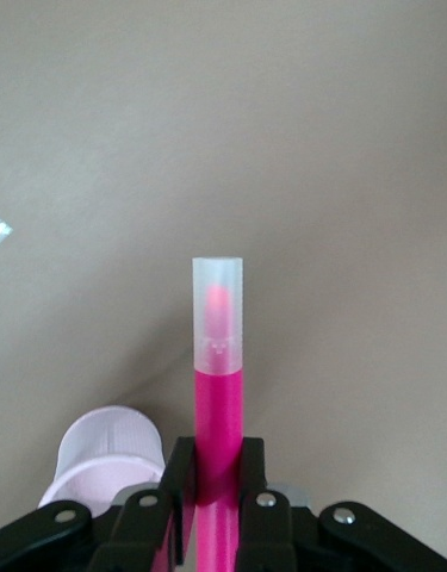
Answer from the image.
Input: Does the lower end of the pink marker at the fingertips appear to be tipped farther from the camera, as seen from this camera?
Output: Yes.
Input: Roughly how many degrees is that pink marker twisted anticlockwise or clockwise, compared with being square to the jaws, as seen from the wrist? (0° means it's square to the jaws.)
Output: Clockwise by 2°.
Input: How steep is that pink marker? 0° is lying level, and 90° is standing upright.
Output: 1°.
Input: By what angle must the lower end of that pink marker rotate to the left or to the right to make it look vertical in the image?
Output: 0°.
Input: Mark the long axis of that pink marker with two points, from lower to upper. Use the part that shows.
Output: 219,571 and 219,259
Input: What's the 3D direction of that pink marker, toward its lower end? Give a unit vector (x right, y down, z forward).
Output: [0.00, 1.00, 0.09]
